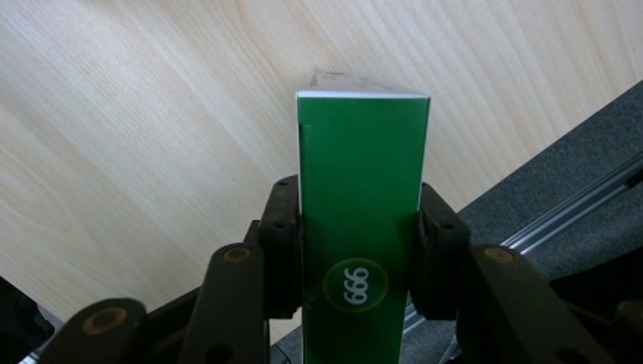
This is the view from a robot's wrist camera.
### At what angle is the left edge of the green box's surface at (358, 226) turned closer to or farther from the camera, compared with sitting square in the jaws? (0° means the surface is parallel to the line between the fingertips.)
1 degree closer

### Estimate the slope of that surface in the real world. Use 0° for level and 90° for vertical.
5 degrees

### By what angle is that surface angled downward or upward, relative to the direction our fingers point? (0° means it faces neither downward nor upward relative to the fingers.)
2 degrees down

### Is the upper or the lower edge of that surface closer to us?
Upper

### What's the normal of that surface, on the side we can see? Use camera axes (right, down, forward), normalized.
[0.02, 0.33, -0.94]

